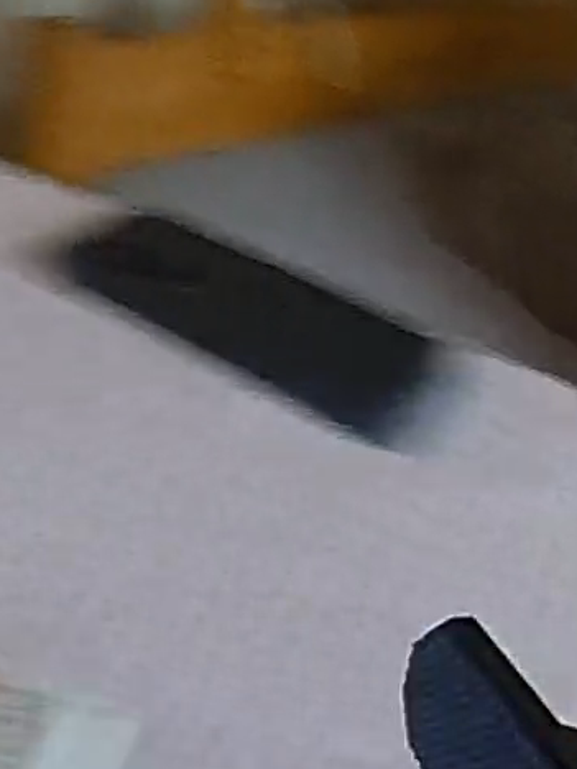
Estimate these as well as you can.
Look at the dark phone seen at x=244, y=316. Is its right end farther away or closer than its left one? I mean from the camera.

closer

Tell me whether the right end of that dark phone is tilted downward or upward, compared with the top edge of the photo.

down

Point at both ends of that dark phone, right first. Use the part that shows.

x=417, y=405 and x=69, y=230

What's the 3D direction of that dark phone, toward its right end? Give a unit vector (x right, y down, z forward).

x=0.86, y=0.45, z=-0.25

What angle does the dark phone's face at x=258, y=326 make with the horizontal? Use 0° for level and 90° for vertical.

5 deg

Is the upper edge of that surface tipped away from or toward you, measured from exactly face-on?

away

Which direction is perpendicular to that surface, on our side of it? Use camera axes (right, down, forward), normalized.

x=0.19, y=-0.74, z=-0.64

